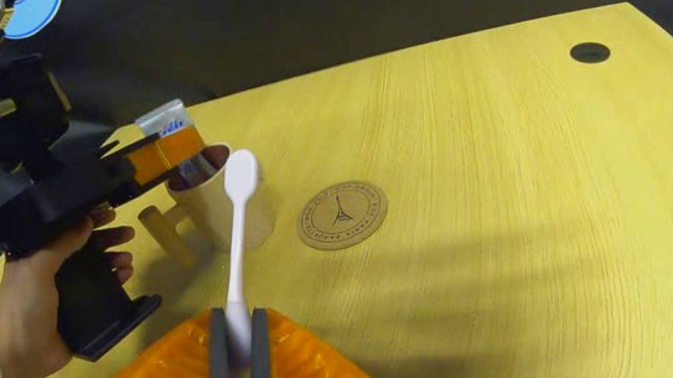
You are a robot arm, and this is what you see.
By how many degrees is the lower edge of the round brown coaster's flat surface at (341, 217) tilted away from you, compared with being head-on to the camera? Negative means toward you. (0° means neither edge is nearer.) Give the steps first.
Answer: Normal (right, down, forward): [-0.35, -0.68, -0.64]
Result: -42
